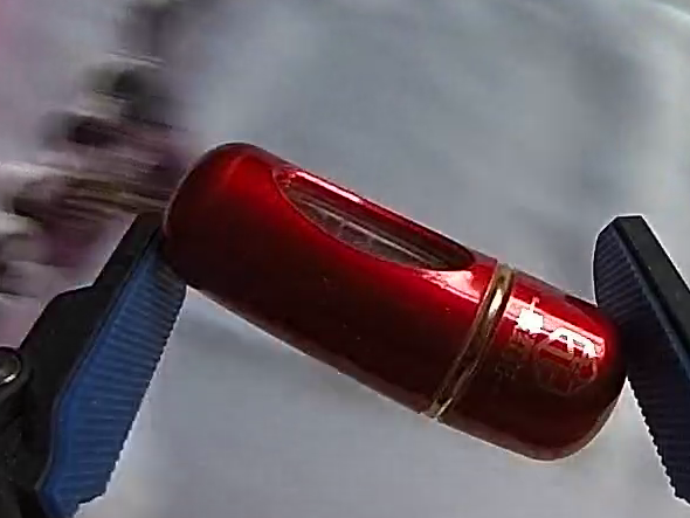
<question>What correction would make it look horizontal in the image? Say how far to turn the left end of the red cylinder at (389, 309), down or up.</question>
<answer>Turn it 28 degrees down.</answer>
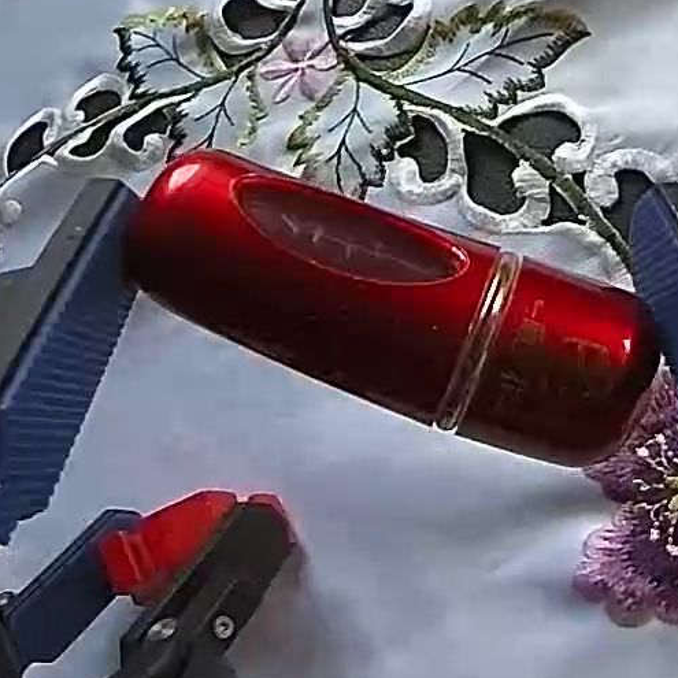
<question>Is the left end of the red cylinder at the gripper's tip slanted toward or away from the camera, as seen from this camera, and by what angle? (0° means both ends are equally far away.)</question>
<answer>5 degrees away from the camera.</answer>
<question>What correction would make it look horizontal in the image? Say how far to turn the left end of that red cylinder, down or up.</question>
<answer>Turn it 21 degrees down.</answer>
